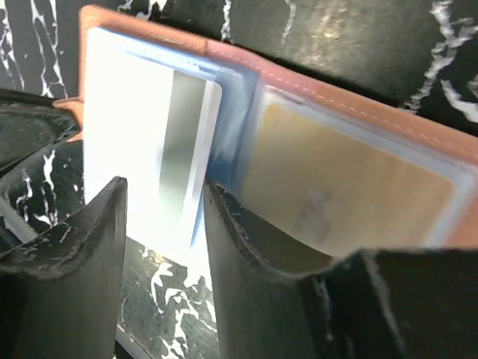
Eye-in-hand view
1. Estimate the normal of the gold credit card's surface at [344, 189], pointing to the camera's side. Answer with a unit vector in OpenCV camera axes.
x=-0.48, y=0.35, z=-0.80
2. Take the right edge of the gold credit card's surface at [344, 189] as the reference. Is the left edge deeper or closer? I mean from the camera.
Deeper
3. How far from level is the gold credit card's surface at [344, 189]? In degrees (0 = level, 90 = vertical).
4 degrees
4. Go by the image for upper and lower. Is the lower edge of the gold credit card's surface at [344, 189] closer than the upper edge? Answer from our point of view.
No
